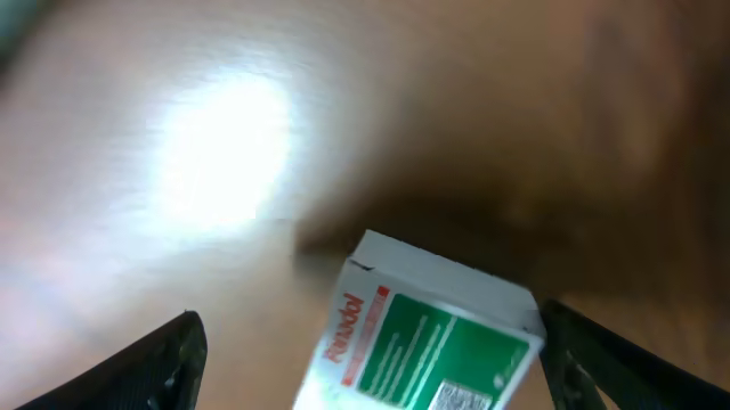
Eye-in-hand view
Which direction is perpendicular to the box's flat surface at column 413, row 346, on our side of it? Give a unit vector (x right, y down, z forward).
[-0.13, 0.23, -0.96]
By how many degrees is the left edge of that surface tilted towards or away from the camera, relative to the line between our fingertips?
away by 8°
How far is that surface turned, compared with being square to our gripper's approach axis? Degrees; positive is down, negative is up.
-11
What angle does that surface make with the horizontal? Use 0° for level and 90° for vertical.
7°
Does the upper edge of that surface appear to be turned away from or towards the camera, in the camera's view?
towards
